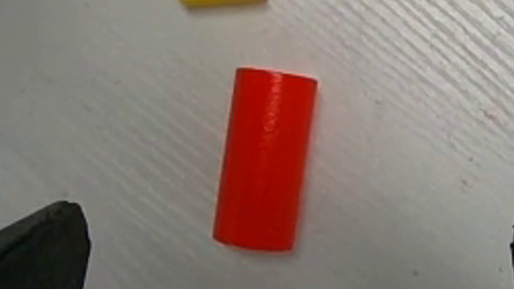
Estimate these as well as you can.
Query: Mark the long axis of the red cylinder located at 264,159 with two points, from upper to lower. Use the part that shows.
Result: 280,71 and 247,248
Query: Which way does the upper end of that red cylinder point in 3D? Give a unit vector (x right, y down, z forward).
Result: (0.18, -0.98, -0.08)
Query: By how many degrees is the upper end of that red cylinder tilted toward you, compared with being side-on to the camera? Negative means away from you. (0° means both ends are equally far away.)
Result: 5
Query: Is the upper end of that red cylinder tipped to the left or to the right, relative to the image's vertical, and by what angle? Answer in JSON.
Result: {"direction": "right", "degrees": 11}
